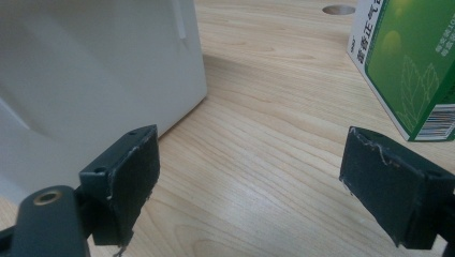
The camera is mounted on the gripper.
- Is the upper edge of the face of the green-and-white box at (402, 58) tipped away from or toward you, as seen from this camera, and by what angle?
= 0 degrees
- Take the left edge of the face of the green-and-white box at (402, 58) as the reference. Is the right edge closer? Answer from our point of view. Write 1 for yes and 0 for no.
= 1
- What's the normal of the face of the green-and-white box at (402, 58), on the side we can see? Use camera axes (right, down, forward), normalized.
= (-0.99, 0.05, 0.12)
